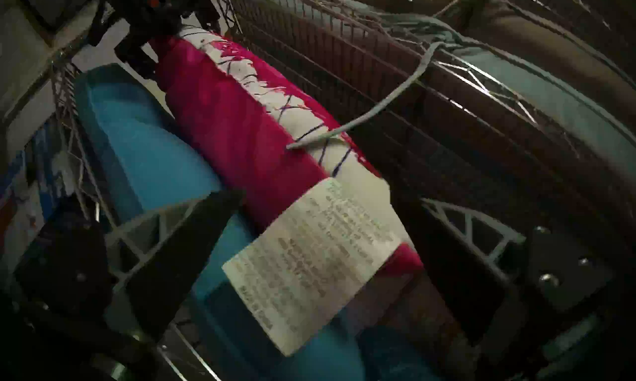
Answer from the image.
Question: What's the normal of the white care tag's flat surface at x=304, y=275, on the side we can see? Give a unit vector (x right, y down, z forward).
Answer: x=-0.13, y=-0.34, z=-0.93

